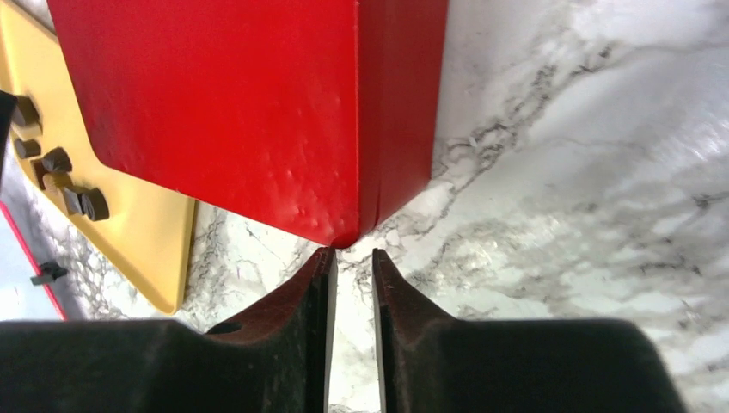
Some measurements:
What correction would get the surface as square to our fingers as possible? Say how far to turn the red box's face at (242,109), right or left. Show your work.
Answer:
Normal (right, down, forward): x=-0.53, y=0.33, z=-0.78
Fingers: x=0.00, y=-0.76, z=0.65
Result: turn it 35° right
